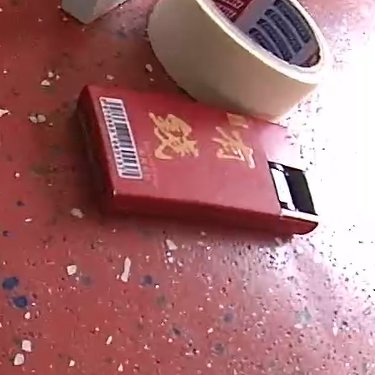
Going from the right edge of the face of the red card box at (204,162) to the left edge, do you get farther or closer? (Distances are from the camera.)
closer
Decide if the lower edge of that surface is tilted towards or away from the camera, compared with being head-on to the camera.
towards
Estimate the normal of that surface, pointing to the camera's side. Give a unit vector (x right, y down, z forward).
x=0.47, y=-0.46, z=-0.75
